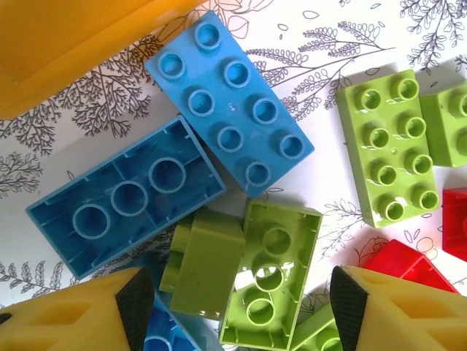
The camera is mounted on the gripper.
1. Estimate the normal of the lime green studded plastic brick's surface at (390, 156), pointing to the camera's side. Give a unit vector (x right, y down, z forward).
[0.05, 0.13, -0.99]
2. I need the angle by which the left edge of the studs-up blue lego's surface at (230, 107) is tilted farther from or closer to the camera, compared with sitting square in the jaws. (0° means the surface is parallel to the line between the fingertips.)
Closer by 6 degrees
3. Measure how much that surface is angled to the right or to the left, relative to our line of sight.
Right by 5 degrees
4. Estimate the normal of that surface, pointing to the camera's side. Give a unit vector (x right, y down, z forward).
[0.09, 0.12, -0.99]
